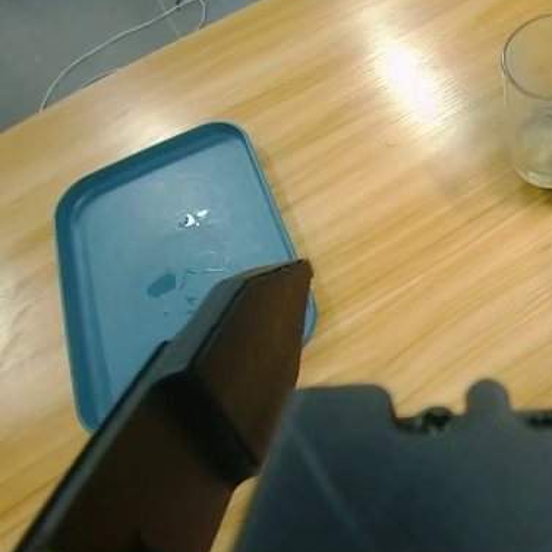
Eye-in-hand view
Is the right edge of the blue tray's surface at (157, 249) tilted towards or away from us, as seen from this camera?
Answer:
Towards.
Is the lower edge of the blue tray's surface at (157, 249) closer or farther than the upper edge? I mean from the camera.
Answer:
Closer.
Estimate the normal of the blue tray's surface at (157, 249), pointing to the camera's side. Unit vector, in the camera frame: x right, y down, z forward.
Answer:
[-0.44, -0.41, -0.80]
